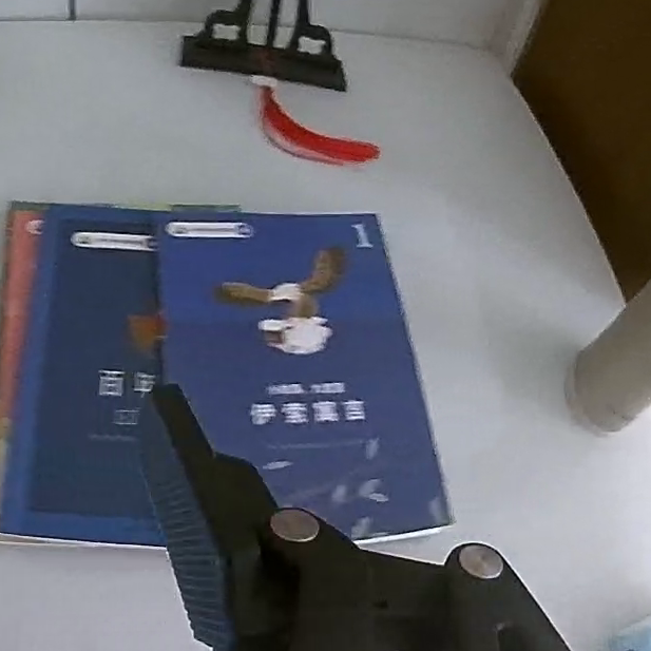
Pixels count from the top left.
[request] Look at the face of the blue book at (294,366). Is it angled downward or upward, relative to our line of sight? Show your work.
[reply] Normal (right, down, forward): x=0.34, y=-0.51, z=-0.79
Result: up
